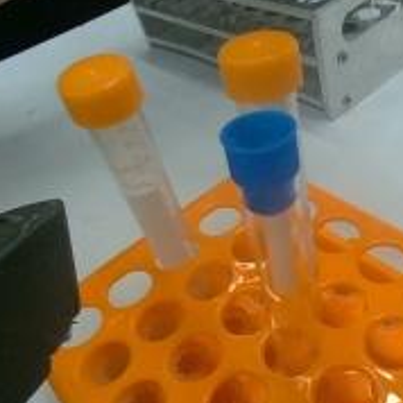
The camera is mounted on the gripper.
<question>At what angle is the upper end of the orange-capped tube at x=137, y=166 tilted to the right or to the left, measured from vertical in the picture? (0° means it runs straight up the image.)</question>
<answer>25° to the left</answer>
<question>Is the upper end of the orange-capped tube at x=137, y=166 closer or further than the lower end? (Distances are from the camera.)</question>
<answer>Closer</answer>
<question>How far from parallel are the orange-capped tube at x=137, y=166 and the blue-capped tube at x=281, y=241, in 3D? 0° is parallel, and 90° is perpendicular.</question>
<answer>6°</answer>
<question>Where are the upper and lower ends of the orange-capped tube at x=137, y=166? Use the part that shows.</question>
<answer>x=86, y=58 and x=183, y=265</answer>
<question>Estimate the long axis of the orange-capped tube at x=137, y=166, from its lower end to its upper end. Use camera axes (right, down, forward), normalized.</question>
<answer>[-0.23, -0.65, -0.72]</answer>
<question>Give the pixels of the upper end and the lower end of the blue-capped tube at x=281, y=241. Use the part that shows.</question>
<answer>x=257, y=111 and x=305, y=373</answer>
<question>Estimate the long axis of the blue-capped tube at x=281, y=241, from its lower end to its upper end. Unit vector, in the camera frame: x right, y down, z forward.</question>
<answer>[-0.23, -0.73, -0.64]</answer>
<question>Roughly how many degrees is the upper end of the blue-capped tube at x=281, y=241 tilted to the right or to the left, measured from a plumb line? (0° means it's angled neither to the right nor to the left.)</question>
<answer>4° to the right</answer>
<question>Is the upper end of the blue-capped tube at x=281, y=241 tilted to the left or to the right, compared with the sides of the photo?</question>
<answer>To the left</answer>
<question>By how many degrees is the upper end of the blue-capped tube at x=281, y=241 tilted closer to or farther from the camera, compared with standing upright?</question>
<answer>1° closer to the camera</answer>
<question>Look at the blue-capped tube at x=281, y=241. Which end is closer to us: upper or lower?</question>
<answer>The upper end</answer>
